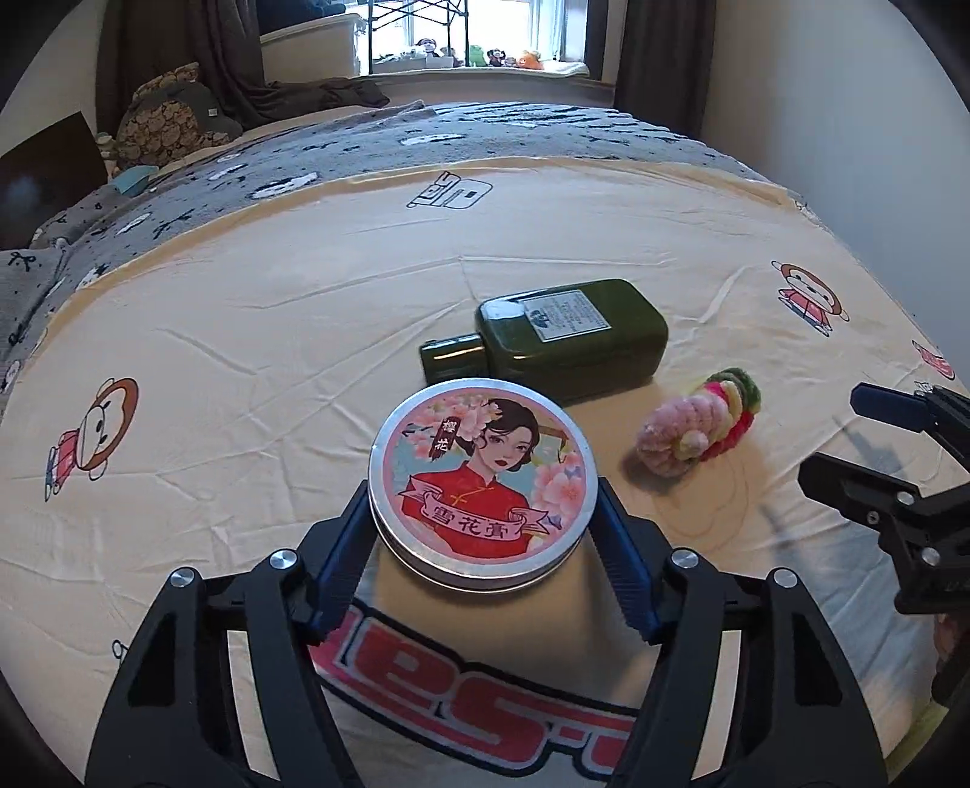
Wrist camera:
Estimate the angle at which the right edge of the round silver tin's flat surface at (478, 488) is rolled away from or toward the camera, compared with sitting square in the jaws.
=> 4° away.
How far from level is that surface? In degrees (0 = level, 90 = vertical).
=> 5°.
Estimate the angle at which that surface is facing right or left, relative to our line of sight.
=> 5° right.
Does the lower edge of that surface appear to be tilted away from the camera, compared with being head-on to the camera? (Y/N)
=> N
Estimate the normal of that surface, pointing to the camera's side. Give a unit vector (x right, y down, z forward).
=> (0.09, -0.64, -0.76)
